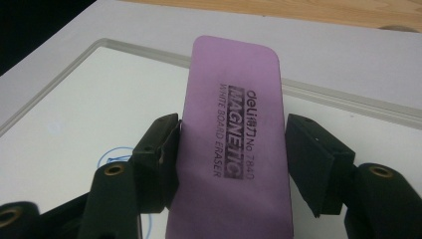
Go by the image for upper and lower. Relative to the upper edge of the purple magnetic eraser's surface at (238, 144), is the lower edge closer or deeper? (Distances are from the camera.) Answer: closer
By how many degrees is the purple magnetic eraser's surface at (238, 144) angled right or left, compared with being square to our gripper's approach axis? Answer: right by 3°
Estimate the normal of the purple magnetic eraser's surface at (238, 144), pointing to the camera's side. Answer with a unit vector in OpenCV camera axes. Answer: (0.04, -0.38, -0.92)
